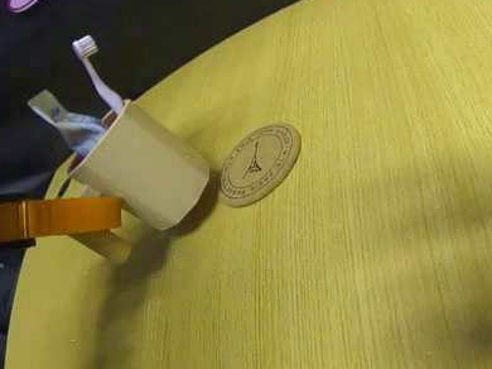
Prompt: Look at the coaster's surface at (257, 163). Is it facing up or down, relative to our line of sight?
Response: Up.

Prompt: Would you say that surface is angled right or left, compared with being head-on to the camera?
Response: Left.

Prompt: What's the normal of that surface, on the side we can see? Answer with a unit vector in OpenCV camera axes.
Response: [-0.65, -0.54, -0.54]

